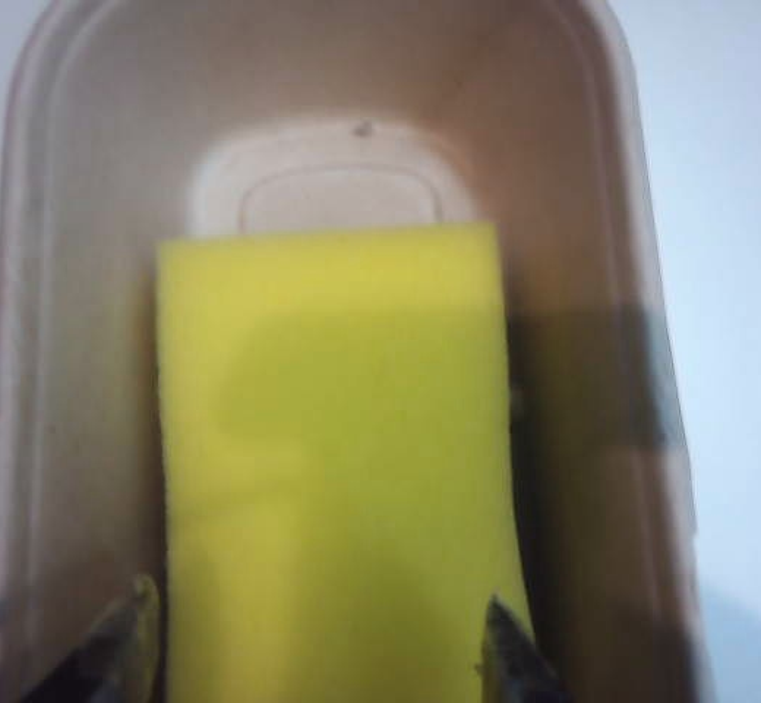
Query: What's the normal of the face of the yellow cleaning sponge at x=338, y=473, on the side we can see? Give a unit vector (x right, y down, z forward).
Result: x=-0.02, y=-0.21, z=-0.98
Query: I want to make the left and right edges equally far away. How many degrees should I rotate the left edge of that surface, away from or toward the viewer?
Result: turn it toward the viewer by 5 degrees
